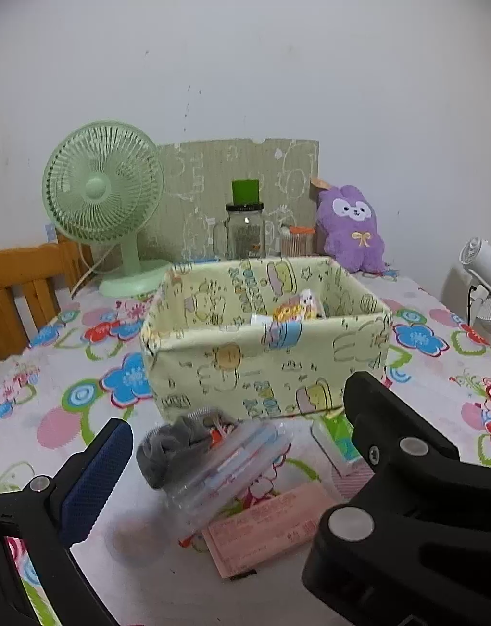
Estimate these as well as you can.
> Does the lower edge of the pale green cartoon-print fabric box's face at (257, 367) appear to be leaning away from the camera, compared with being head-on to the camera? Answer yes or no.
yes
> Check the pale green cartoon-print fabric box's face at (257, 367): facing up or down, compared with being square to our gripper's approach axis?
down
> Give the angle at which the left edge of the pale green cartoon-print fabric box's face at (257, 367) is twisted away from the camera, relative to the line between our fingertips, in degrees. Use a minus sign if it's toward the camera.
-9
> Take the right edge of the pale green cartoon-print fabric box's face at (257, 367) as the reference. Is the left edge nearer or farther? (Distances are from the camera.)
nearer
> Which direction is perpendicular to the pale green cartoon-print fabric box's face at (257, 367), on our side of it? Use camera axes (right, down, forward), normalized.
x=0.14, y=0.47, z=-0.87
